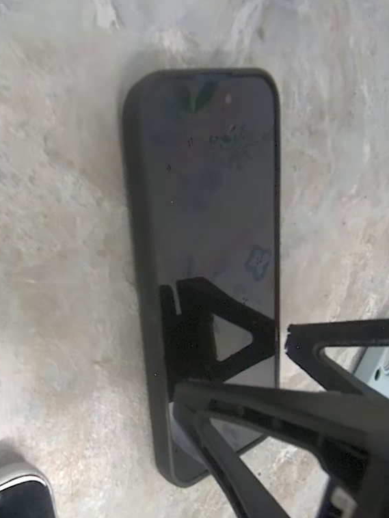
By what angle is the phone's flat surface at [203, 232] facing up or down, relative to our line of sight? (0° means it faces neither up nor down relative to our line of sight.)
0°.

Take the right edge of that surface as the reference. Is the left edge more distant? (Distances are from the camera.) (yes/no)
No.

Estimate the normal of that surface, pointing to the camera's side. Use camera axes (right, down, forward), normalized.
x=0.71, y=0.04, z=-0.70

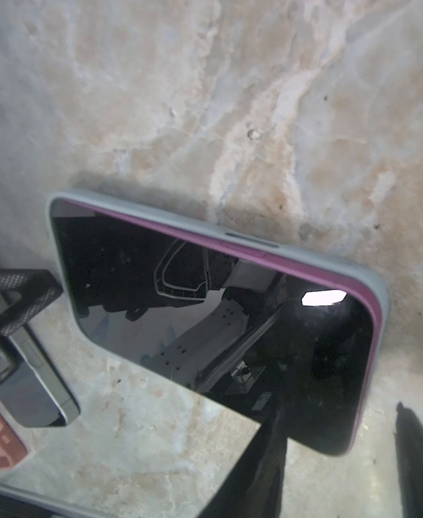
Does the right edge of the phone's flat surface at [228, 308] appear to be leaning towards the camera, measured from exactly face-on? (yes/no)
Yes.

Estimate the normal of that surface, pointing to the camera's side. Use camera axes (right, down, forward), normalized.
x=-0.65, y=0.33, z=-0.68

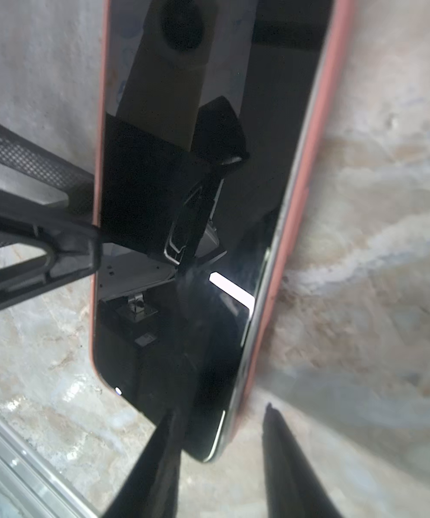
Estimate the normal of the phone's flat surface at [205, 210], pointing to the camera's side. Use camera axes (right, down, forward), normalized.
x=-0.48, y=0.21, z=-0.85

